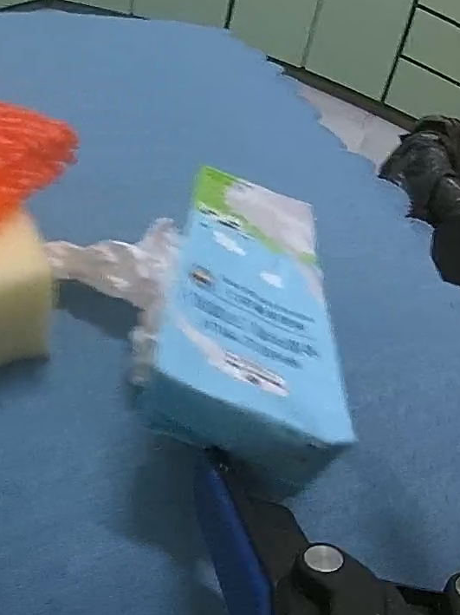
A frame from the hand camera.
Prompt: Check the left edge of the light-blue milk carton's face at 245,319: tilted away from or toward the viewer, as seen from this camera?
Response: Toward

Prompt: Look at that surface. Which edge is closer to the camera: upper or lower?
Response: Lower

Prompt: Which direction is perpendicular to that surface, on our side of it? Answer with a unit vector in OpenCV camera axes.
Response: [0.40, -0.73, -0.55]

